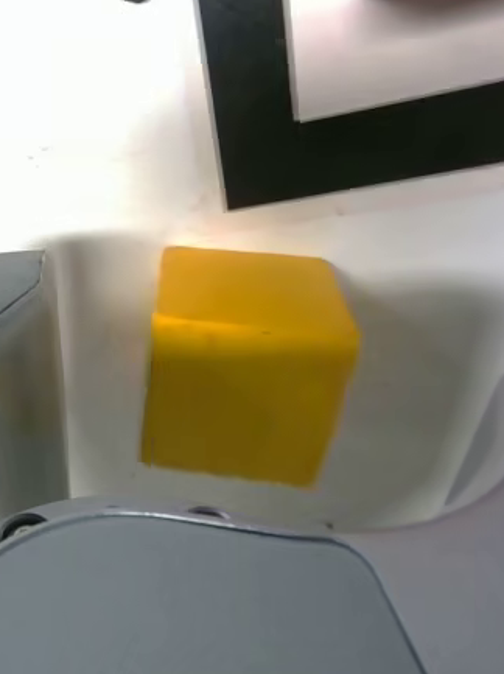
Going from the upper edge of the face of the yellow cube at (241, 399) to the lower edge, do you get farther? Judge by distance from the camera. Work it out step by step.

Normal (right, down, forward): x=0.05, y=0.51, z=-0.86
Result: yes

